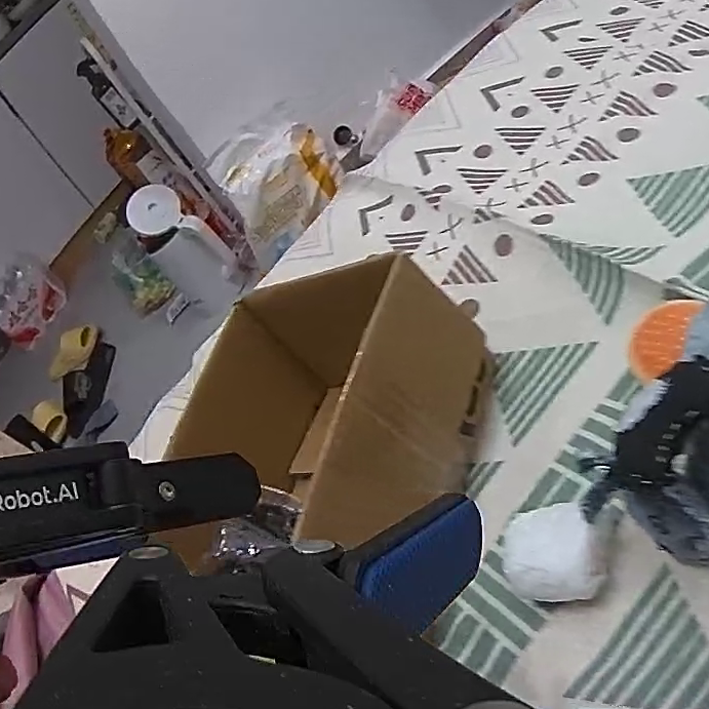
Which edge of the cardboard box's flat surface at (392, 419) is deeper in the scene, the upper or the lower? Upper
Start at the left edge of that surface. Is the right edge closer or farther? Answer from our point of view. Farther
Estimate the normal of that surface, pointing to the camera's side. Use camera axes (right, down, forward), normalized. x=0.65, y=-0.18, z=-0.74
